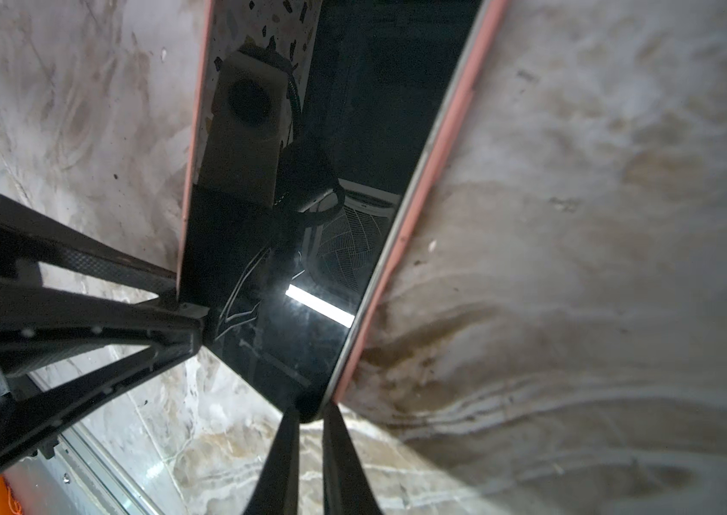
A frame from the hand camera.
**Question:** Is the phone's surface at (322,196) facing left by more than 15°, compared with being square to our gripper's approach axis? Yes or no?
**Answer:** yes

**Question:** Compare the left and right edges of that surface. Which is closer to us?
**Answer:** right

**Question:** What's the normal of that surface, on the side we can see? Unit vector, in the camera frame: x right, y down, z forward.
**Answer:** (-0.30, 0.21, -0.93)

